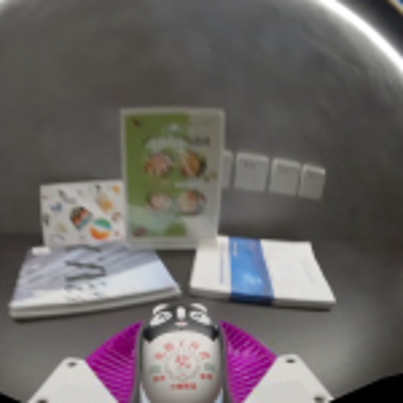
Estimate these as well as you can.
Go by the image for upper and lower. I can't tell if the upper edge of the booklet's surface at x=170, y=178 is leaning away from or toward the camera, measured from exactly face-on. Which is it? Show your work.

Normal (right, down, forward): x=0.15, y=0.30, z=-0.94
Result: Toward

